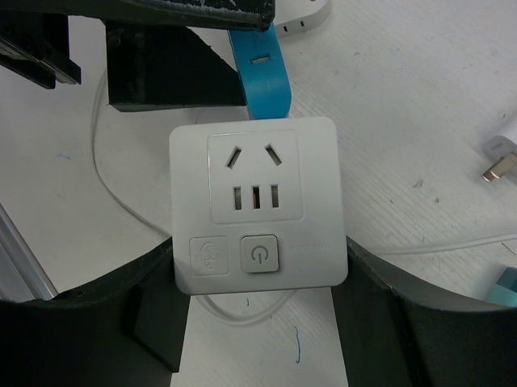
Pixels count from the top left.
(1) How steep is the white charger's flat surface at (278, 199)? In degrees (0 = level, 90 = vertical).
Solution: 16 deg
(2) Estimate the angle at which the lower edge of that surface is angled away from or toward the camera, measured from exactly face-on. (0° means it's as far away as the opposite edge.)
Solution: 5 deg toward
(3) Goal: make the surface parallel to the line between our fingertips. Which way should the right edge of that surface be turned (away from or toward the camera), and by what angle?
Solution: 0 deg
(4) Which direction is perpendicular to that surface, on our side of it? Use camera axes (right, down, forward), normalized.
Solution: (-0.02, -0.11, -0.99)
